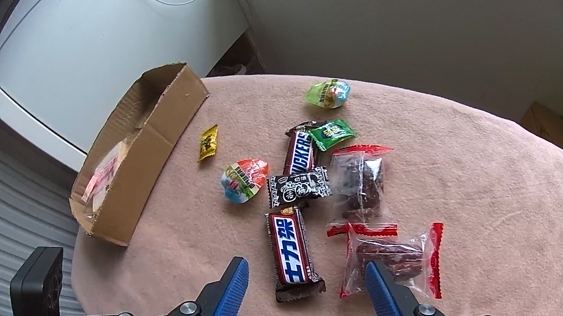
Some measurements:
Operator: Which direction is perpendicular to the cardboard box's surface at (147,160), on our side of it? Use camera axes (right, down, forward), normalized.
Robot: [0.88, 0.24, -0.41]
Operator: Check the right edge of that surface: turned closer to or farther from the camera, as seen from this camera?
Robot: Farther from the camera.
